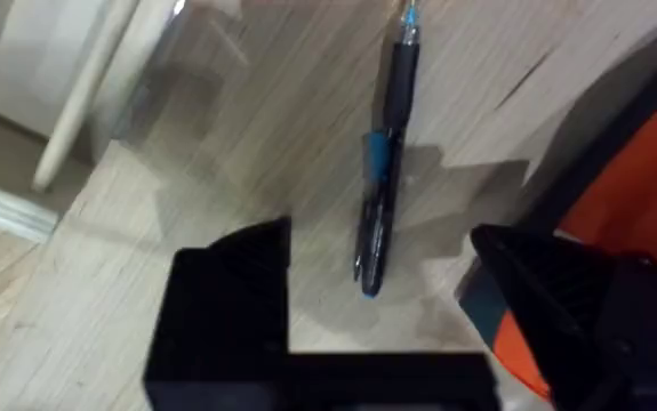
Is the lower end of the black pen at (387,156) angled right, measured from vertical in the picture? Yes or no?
No.
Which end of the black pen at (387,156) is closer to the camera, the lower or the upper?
The upper end.
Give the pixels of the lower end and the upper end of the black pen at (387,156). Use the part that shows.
(362,295) and (415,0)
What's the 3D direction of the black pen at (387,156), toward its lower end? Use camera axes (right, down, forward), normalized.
[-0.10, 0.89, 0.45]
